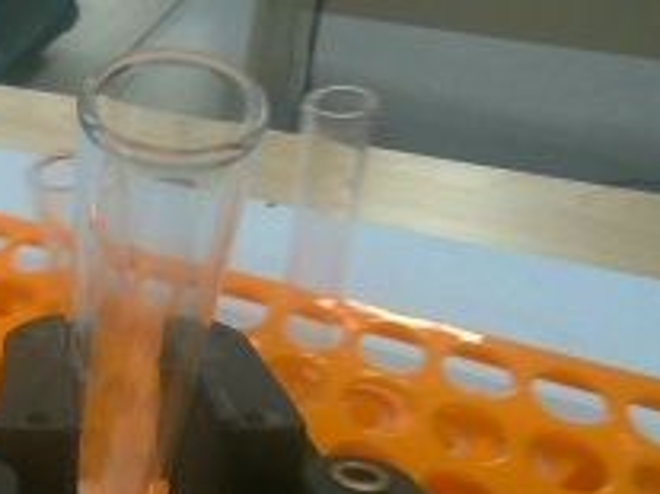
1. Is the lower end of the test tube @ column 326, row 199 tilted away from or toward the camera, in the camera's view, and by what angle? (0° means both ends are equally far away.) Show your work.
Ends: lower column 312, row 302; upper column 342, row 87
Axis, upper to lower (right, down, forward): (-0.09, 0.75, 0.65)
Result: away by 38 deg
